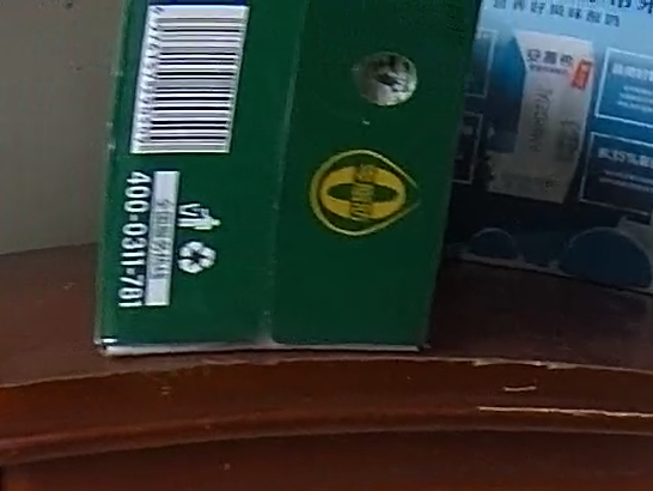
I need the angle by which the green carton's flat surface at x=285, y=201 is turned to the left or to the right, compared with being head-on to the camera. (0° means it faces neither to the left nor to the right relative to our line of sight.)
7° right.
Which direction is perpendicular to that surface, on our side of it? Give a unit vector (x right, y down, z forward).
x=0.16, y=0.12, z=-0.98
